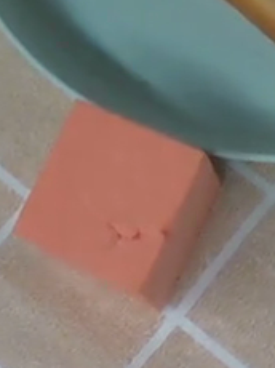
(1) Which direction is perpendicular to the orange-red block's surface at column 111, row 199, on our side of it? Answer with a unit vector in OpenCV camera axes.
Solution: [-0.16, -0.18, -0.97]
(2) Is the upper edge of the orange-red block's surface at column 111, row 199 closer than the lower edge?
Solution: No
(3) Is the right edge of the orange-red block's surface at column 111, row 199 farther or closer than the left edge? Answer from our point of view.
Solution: Closer
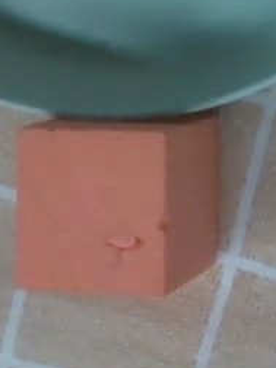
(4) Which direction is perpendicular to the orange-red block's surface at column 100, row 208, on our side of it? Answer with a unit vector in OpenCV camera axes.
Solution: [-0.35, 0.17, -0.92]
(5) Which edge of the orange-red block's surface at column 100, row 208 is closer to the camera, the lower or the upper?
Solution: Upper
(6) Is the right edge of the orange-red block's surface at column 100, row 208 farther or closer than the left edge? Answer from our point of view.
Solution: Closer
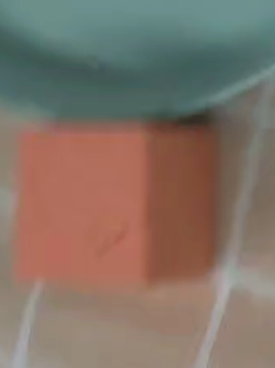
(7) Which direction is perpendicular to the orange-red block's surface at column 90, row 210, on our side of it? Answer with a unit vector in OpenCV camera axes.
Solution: [-0.45, 0.01, -0.89]
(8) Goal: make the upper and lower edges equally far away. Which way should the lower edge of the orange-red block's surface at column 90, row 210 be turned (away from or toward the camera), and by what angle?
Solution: Turn it 1° toward the camera
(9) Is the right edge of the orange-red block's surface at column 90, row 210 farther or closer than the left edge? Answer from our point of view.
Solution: Closer
